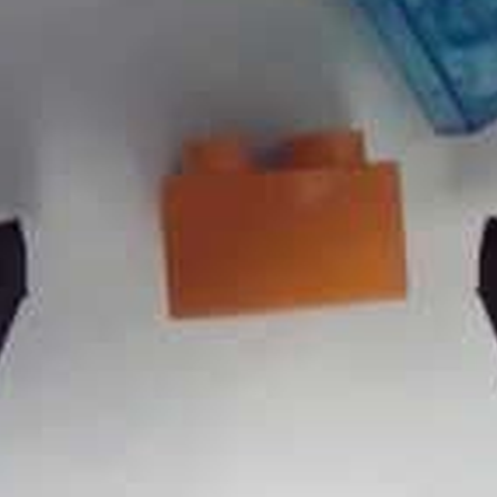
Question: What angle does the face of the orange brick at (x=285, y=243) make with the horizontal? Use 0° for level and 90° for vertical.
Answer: 2 degrees

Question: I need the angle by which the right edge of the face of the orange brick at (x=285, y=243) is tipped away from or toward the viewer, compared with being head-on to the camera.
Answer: 4 degrees away

